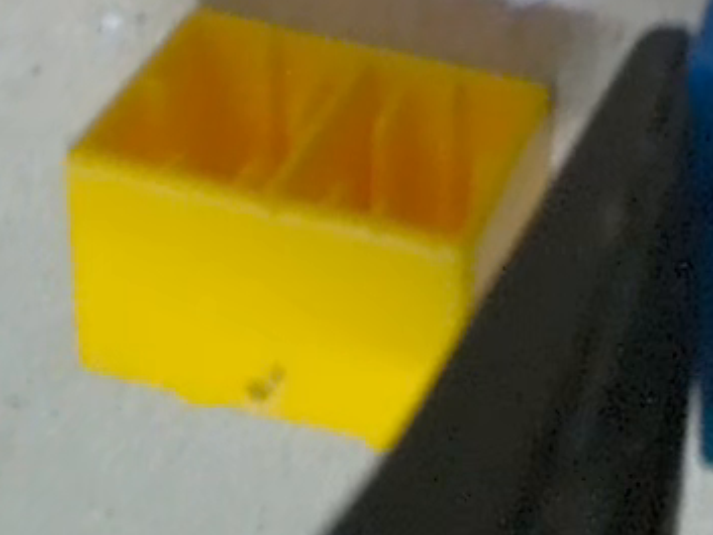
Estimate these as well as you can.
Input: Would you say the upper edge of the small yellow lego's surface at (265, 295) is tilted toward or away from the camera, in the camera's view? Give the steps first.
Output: Normal (right, down, forward): (-0.42, 0.69, -0.59)
Result: Toward the camera.
